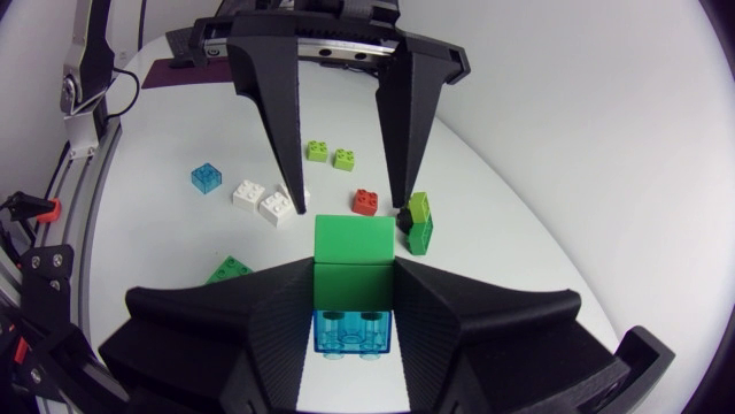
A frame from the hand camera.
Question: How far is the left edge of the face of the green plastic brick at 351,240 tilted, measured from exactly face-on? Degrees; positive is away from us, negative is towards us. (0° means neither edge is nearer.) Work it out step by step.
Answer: Normal (right, down, forward): x=0.11, y=-0.15, z=-0.98
Result: -3

